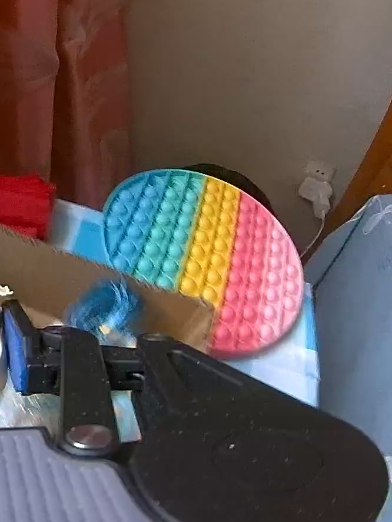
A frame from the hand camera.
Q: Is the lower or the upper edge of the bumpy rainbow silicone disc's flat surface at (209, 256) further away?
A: the upper edge
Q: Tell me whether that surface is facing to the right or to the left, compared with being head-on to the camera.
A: to the right
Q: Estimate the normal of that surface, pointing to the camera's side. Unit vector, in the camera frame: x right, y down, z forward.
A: (0.37, -0.62, -0.69)
